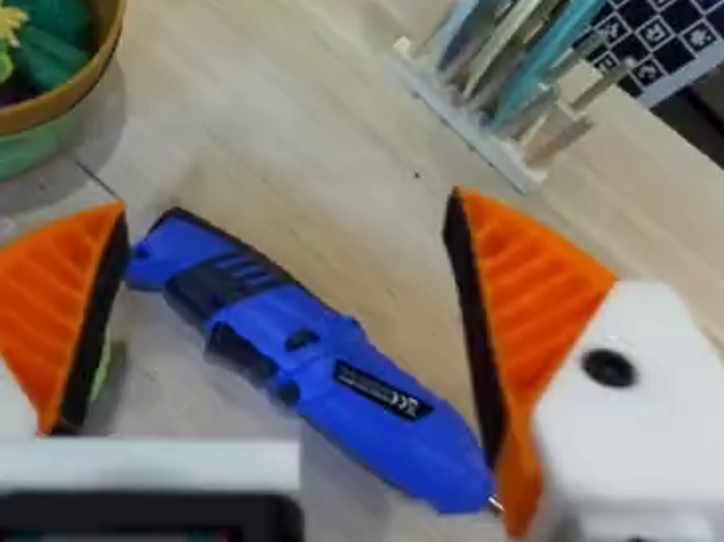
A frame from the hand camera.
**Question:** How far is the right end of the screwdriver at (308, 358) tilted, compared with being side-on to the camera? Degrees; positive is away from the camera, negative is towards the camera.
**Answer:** 5

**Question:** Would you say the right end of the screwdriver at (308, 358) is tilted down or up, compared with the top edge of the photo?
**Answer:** down

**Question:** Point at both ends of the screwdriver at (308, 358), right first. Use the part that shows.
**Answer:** (485, 505) and (150, 226)

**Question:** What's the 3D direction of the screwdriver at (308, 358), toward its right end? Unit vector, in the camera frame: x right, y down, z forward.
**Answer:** x=0.78, y=0.63, z=0.07

